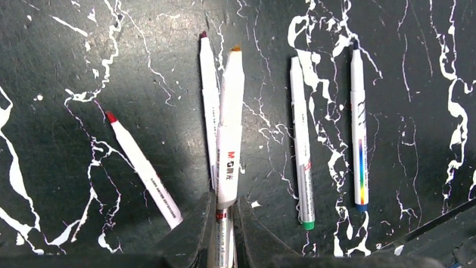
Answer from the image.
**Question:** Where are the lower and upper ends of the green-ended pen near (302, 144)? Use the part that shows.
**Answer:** (308, 229) and (295, 56)

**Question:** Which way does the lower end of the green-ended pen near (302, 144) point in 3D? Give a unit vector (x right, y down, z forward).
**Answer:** x=0.13, y=0.97, z=0.19

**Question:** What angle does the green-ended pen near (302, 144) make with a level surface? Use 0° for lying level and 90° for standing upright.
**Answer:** 1 deg.

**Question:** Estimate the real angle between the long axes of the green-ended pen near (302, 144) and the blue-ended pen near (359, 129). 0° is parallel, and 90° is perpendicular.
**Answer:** 1 deg.

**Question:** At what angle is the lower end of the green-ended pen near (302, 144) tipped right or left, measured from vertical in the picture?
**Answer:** Right by 4 deg.

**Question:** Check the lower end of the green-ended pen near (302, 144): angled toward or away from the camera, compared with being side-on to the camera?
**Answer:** Away.

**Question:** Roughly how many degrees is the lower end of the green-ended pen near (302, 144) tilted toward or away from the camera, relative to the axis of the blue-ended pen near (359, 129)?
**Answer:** 0 deg.

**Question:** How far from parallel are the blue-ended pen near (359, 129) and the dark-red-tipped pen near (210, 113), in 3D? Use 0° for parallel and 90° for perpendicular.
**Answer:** 7 deg.

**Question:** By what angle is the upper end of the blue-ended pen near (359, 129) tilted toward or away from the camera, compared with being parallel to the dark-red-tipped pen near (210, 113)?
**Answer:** Toward by 4 deg.

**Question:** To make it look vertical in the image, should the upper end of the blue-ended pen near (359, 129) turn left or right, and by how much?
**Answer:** Turn it right by 2 deg.

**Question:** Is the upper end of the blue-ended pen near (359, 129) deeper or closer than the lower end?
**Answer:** Closer.

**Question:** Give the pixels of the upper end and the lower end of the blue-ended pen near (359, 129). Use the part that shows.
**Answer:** (355, 44) and (362, 210)

